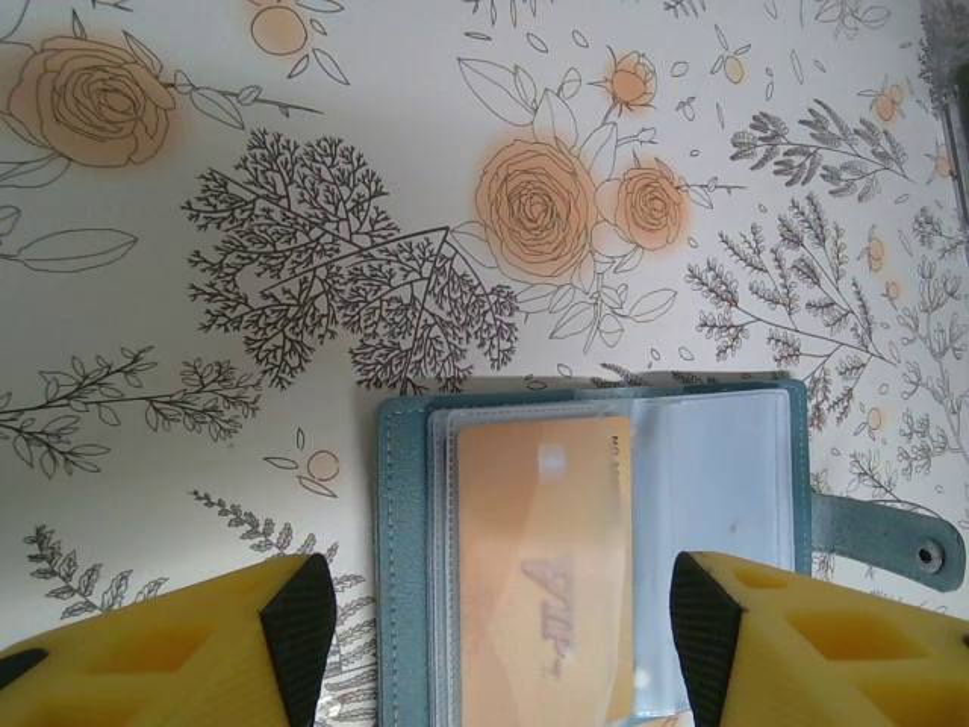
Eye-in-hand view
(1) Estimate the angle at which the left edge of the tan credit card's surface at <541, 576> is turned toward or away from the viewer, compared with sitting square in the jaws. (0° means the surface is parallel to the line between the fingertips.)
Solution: Toward the viewer by 27 degrees.
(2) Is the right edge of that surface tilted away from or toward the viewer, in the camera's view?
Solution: Away from the viewer.
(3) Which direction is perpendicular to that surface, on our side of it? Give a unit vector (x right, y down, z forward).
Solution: (0.44, -0.01, -0.90)
